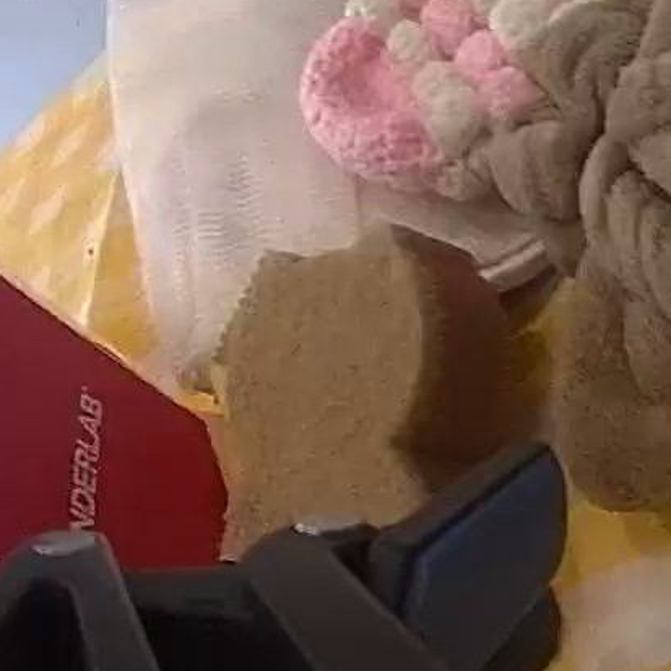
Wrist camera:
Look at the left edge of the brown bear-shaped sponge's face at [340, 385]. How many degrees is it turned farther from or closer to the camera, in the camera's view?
Farther from the camera by 35°
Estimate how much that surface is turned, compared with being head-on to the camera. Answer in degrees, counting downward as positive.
-20
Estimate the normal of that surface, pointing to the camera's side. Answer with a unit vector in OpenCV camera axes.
(-0.56, -0.32, -0.77)
